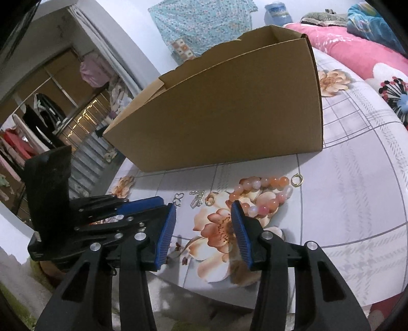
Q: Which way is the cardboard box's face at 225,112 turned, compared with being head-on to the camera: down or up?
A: down
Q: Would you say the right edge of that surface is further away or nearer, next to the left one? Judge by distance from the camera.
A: nearer
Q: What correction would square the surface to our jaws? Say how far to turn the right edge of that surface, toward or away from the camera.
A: turn it away from the camera by 15°
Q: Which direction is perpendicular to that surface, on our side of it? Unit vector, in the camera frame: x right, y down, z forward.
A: x=-0.26, y=0.82, z=-0.52
